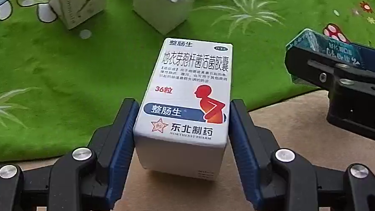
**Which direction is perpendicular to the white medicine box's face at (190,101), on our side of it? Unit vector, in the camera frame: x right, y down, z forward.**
[0.03, -0.50, -0.87]

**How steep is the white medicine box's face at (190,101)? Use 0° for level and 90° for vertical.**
15 degrees

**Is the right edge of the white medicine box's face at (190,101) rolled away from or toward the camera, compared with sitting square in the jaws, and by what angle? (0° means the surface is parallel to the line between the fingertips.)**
0 degrees

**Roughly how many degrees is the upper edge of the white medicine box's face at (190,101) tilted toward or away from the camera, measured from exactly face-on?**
31 degrees away from the camera

